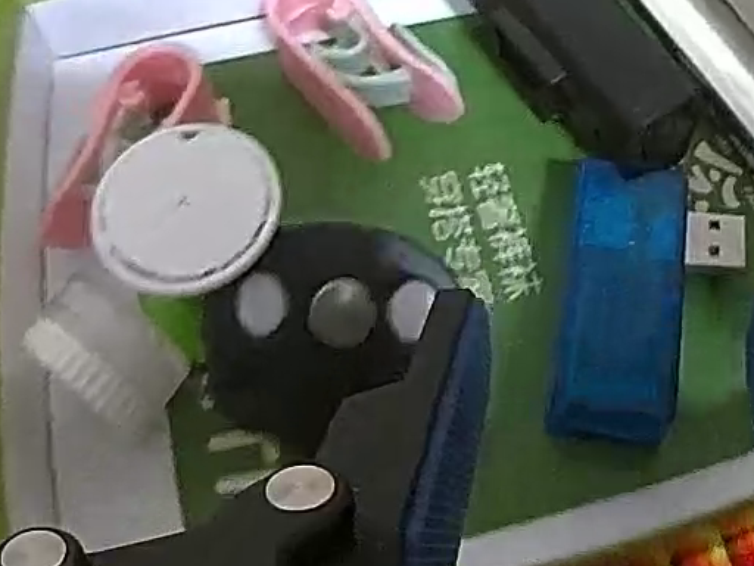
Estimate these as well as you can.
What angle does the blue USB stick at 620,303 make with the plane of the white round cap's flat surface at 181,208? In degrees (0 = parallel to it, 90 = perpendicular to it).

1 deg

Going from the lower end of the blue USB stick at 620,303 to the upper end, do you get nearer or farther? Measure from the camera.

Farther

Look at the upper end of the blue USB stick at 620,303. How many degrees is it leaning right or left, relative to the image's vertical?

6 deg right

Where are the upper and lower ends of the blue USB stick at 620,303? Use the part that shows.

635,164 and 605,442

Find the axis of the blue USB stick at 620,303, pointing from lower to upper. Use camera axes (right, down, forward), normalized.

[0.24, -0.87, 0.43]

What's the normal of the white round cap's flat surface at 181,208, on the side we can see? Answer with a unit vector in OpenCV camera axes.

[-0.09, -0.47, -0.88]

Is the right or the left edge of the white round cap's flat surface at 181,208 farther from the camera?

Left

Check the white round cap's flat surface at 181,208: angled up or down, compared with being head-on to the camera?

Up

